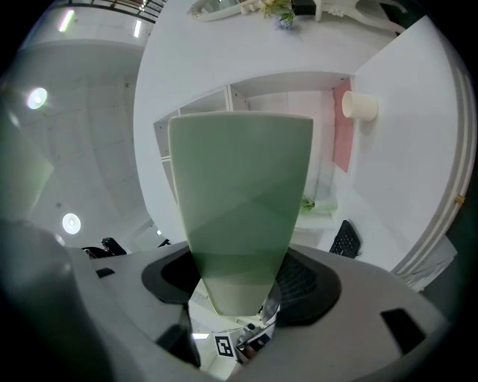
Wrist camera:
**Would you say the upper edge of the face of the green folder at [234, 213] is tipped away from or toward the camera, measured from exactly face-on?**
toward

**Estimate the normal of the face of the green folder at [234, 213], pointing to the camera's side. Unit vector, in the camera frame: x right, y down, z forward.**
(-0.04, 0.33, -0.94)

